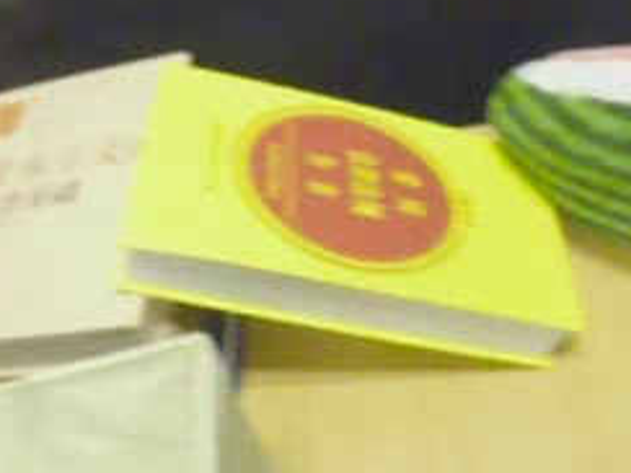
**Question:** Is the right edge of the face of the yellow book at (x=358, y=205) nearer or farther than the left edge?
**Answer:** Farther.

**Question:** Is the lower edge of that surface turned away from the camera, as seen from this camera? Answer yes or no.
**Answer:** No.

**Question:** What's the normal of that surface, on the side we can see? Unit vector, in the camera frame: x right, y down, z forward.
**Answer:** [0.32, -0.65, -0.69]

